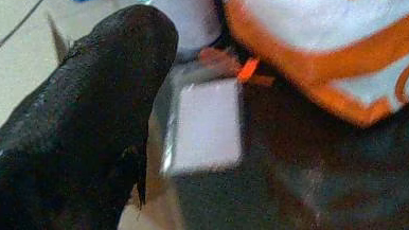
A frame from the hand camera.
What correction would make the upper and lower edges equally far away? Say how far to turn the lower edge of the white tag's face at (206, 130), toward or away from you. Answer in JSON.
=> {"turn": "away", "degrees": 34}
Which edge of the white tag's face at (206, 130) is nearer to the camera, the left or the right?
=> The right edge.
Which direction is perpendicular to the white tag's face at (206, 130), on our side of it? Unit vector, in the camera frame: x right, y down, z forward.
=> (-0.24, -0.57, -0.79)
